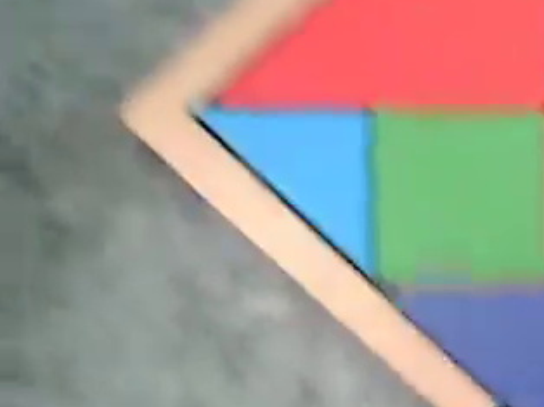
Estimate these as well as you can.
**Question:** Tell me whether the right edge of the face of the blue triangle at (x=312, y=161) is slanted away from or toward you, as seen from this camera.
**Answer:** toward

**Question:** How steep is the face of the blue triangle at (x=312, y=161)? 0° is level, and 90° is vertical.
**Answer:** 1°

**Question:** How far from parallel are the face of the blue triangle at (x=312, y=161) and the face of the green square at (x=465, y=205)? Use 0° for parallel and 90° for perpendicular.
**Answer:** 3°

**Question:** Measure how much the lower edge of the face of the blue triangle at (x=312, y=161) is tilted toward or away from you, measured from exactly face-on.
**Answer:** toward by 8°

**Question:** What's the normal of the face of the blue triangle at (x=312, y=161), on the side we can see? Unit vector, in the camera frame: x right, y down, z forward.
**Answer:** [-0.20, -0.09, -0.98]

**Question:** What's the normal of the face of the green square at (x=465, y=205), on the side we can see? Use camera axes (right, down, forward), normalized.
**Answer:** [-0.22, -0.03, -0.98]

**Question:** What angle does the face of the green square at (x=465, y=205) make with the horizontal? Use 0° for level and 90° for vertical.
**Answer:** 4°

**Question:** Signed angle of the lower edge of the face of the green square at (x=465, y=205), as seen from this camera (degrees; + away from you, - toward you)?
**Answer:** -2

